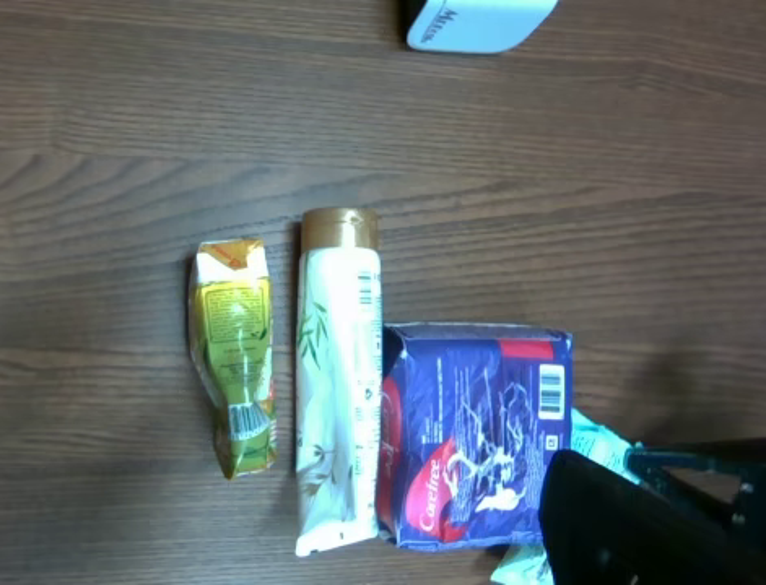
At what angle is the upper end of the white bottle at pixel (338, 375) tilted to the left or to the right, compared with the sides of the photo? right by 2 deg
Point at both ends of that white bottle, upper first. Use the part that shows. (342, 208) and (332, 557)
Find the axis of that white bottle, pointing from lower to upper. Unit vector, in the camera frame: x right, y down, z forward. x=0.02, y=-1.00, z=0.06
